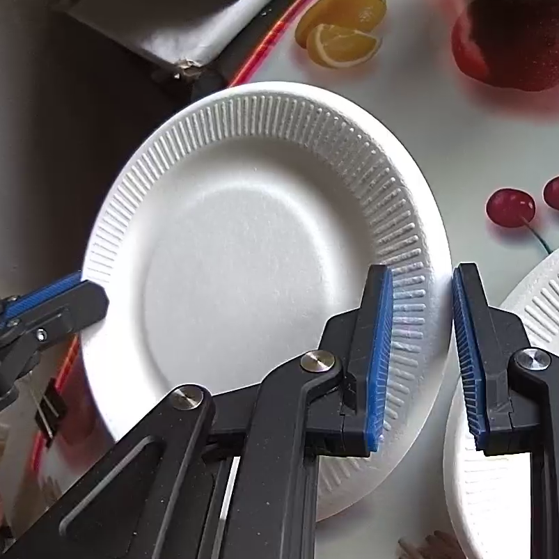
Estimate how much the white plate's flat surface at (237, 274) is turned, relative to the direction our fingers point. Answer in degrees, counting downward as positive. -37
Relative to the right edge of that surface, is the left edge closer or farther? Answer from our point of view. Farther
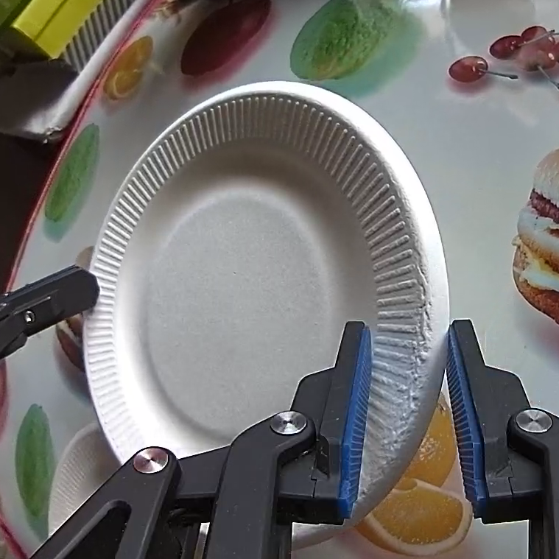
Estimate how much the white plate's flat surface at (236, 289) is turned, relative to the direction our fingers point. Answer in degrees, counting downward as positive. -31
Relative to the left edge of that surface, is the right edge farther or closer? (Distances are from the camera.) Closer
